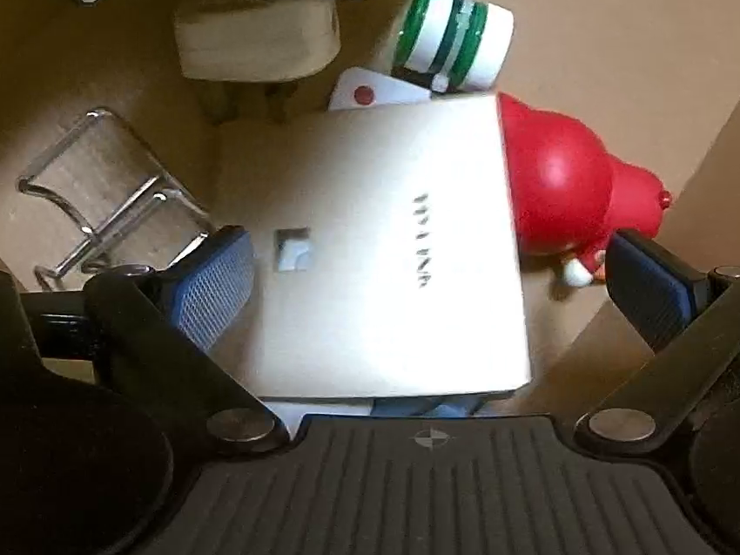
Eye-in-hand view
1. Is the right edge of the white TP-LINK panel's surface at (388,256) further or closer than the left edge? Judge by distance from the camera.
Closer
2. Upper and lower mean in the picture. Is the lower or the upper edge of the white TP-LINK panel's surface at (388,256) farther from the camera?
Upper
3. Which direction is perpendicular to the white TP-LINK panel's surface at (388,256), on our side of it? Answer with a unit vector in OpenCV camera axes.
x=-0.23, y=-0.17, z=-0.96
